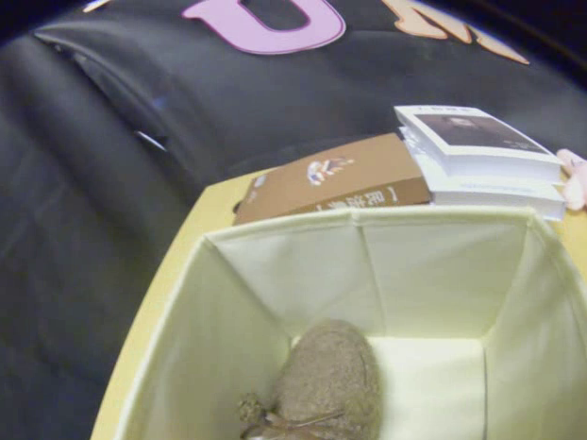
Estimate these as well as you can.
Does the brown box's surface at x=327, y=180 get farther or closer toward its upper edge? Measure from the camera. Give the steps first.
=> Normal (right, down, forward): [-0.49, -0.70, -0.52]
Result: farther
